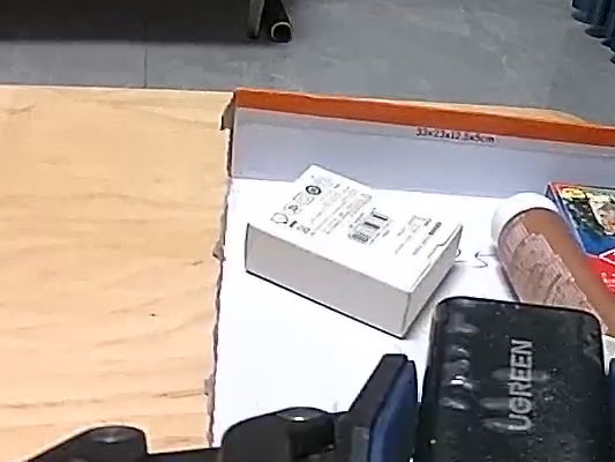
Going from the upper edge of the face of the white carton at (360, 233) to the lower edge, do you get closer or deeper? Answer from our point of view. Closer.
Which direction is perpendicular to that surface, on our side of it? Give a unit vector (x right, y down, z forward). [0.09, -0.79, -0.60]
